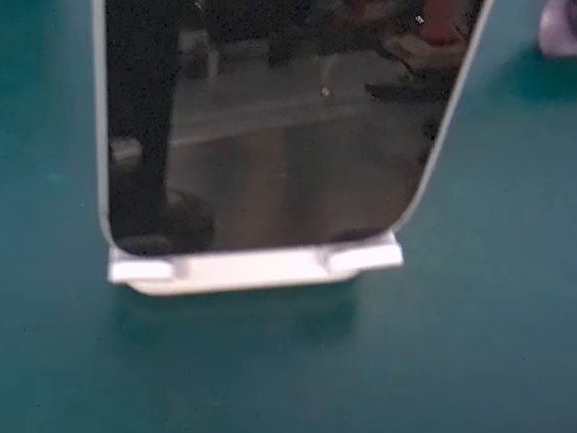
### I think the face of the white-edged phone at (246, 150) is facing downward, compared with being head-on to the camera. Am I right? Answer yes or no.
yes

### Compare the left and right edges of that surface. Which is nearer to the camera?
the left edge

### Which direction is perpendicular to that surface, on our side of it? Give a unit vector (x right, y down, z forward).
(0.21, 0.55, -0.81)

